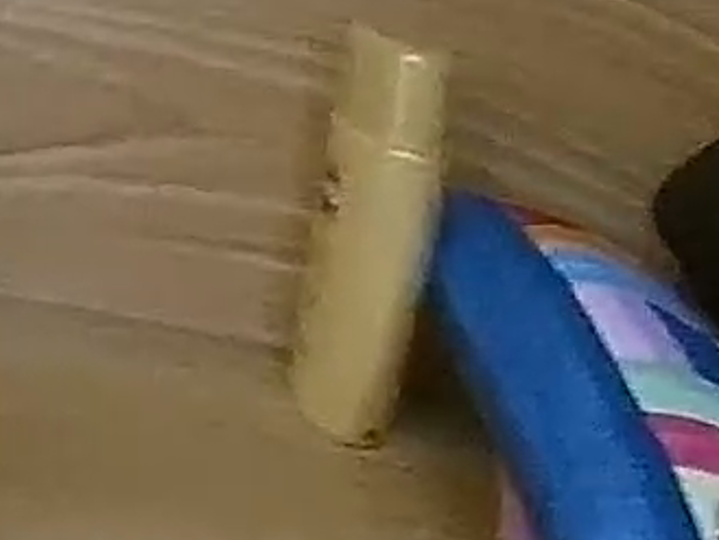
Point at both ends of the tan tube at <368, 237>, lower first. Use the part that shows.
<325, 439> and <399, 35>
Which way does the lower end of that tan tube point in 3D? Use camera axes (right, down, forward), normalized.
(-0.24, 0.92, 0.32)
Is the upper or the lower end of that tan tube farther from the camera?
lower
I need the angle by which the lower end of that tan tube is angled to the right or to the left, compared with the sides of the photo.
left by 10 degrees
